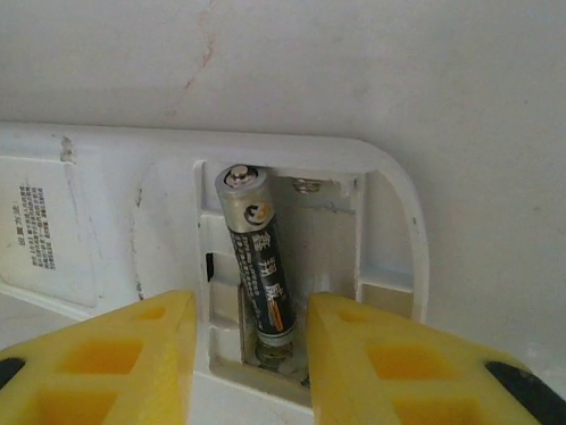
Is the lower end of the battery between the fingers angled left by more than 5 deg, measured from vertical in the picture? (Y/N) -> N
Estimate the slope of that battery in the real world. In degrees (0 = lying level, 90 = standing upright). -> 8 deg
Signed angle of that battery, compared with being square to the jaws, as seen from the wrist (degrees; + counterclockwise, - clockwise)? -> 13
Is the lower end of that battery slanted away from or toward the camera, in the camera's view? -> away
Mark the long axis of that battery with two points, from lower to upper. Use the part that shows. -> 281,346 and 237,165
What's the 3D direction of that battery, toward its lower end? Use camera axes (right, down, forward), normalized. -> (0.19, 0.89, 0.41)
